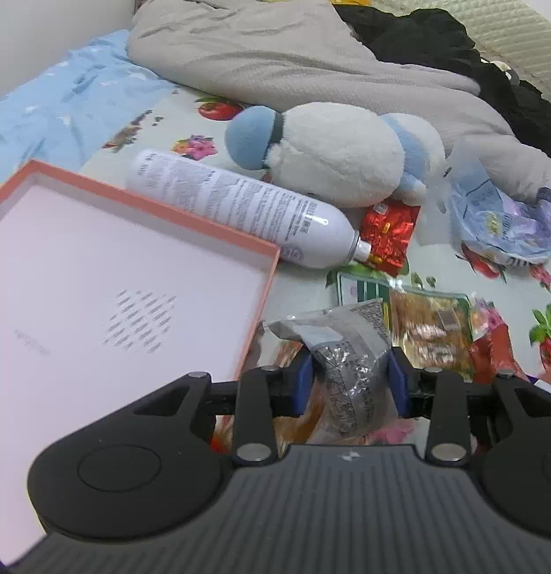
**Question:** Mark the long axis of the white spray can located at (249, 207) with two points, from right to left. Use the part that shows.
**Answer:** (367, 257) and (131, 160)

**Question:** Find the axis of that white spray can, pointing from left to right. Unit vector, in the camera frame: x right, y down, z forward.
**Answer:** (0.93, 0.38, 0.00)

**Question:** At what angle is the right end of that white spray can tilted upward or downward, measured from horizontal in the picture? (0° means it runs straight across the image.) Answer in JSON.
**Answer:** {"direction": "down", "degrees": 22}

